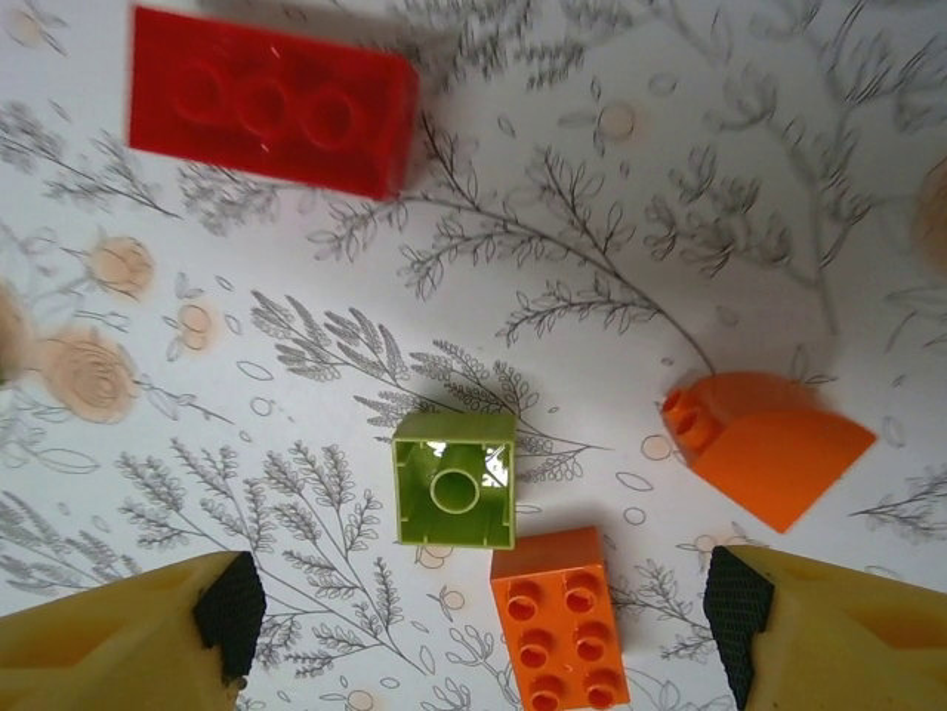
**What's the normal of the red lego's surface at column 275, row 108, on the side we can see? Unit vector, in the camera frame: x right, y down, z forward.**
x=-0.10, y=0.22, z=-0.97

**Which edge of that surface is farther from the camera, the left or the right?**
left

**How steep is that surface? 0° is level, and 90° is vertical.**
2°

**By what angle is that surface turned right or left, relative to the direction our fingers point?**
6° left

